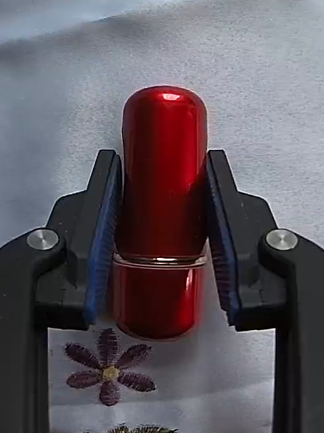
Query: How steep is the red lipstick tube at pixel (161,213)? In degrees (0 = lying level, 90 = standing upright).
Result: 1 deg
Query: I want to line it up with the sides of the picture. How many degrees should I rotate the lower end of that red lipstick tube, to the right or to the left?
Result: Turn it right by 6 deg
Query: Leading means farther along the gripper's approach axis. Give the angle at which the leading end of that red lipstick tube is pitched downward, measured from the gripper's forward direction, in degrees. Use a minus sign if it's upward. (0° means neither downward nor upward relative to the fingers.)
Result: -57
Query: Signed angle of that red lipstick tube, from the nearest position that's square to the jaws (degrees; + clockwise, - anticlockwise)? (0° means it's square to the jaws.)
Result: 6
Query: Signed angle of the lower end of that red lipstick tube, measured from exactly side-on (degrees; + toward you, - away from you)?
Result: -5
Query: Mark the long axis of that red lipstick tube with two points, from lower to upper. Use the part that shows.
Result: (148,338) and (173,86)
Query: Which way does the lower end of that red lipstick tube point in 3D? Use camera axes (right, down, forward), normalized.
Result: [-0.10, 0.99, 0.09]
